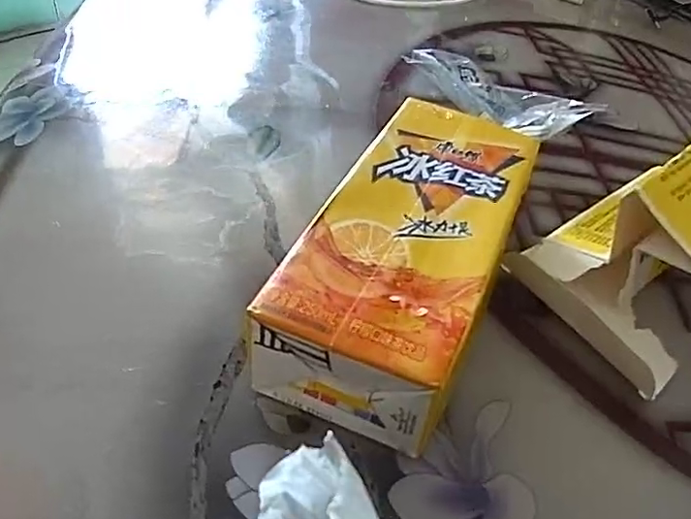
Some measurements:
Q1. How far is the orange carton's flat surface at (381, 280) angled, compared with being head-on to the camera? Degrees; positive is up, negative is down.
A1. 44

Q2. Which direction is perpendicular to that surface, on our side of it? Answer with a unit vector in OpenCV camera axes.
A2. x=0.07, y=-0.71, z=-0.70

